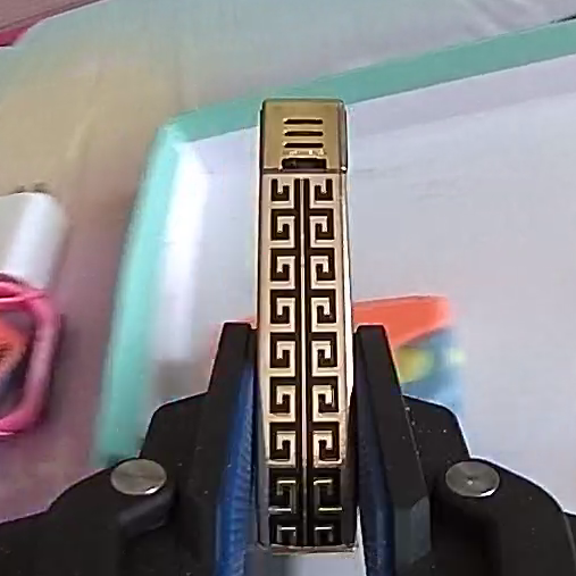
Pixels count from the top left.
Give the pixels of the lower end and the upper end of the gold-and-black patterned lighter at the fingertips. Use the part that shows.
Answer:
(303, 550) and (305, 99)
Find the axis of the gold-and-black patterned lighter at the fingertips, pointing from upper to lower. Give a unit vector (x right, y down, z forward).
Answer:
(-0.01, 0.95, -0.30)
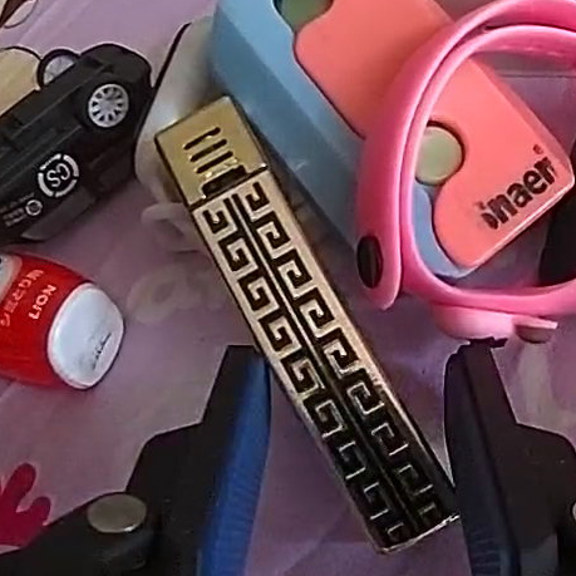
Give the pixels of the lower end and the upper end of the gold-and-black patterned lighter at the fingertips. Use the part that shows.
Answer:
(423, 537) and (190, 114)
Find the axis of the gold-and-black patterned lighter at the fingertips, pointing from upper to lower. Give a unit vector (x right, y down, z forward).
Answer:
(0.47, 0.86, -0.19)
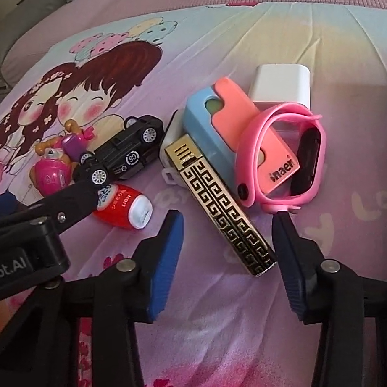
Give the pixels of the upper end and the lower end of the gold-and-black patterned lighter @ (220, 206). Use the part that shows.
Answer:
(175, 141) and (268, 269)
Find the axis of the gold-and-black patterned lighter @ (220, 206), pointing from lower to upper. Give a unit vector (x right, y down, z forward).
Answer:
(-0.55, -0.80, 0.22)
